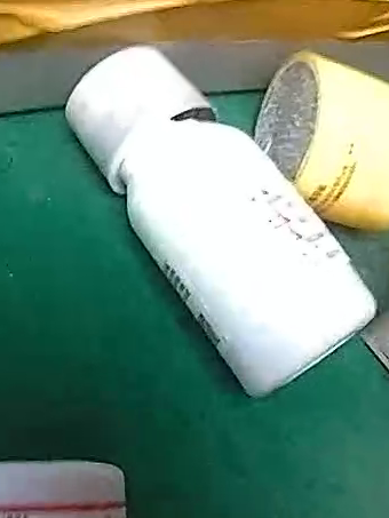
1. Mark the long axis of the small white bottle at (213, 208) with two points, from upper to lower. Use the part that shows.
(97, 63) and (319, 360)
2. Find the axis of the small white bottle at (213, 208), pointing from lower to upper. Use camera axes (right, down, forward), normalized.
x=-0.55, y=-0.78, z=0.30
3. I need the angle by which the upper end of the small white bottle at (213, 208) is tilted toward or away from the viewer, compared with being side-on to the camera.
Away from the viewer by 22°.
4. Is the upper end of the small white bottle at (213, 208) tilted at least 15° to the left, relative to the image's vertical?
Yes.
